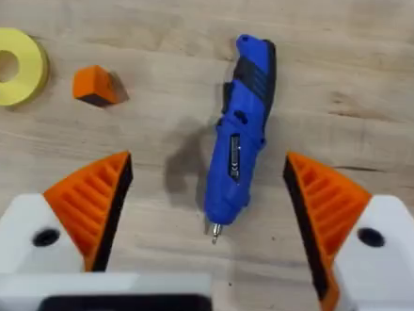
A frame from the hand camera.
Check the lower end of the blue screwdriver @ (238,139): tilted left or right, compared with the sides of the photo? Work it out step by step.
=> Ends: lower (215,239); upper (262,37)
Result: left
